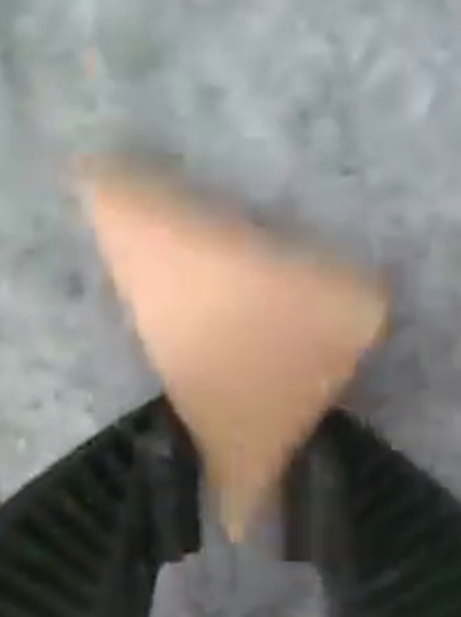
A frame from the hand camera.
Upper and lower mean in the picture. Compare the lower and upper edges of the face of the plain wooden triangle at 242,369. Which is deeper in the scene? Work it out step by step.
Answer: Normal (right, down, forward): [-0.09, 0.47, -0.88]
Result: Lower
